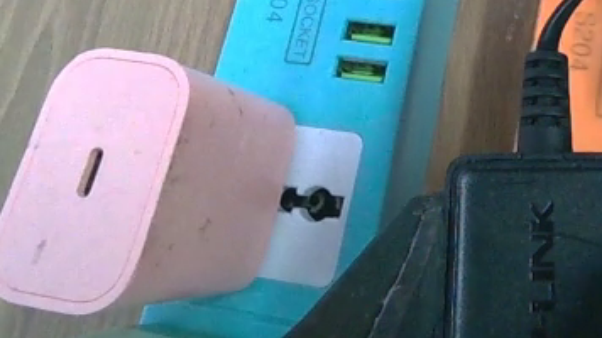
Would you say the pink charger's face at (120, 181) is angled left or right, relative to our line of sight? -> left
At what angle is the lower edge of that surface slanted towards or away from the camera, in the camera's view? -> 9° towards
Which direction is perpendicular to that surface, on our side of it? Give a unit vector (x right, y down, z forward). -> (-0.38, -0.12, -0.92)
